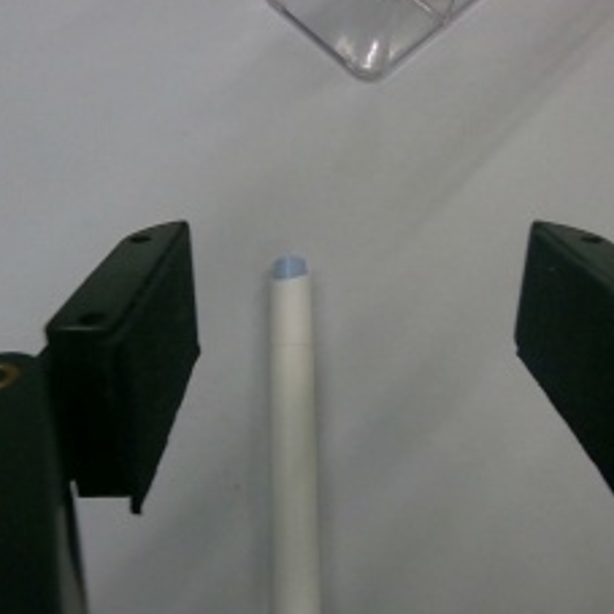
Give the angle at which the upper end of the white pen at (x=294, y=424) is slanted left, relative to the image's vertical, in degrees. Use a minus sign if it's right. 1
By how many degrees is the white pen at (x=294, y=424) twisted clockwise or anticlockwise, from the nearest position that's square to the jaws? anticlockwise by 3°
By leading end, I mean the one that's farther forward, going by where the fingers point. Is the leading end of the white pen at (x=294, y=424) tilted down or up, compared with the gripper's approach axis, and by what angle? up by 54°
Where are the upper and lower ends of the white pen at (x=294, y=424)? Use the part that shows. (x=290, y=258) and (x=299, y=613)
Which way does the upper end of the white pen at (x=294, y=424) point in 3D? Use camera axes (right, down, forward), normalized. x=-0.03, y=-0.96, z=0.28
